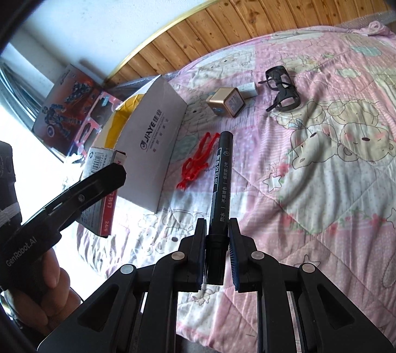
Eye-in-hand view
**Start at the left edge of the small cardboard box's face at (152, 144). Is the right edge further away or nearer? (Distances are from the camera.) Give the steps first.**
Normal (right, down, forward): (0.82, -0.13, -0.56)
Result: Further away

